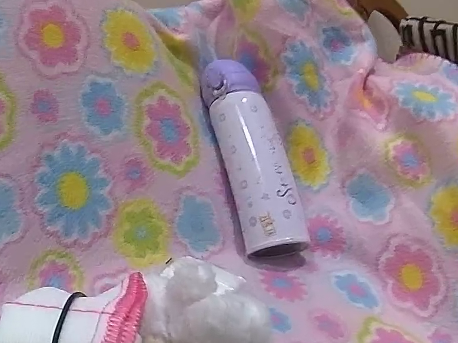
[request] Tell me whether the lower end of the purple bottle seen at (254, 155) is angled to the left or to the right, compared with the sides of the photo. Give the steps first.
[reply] Ends: lower (280, 256); upper (218, 59)
Result: right
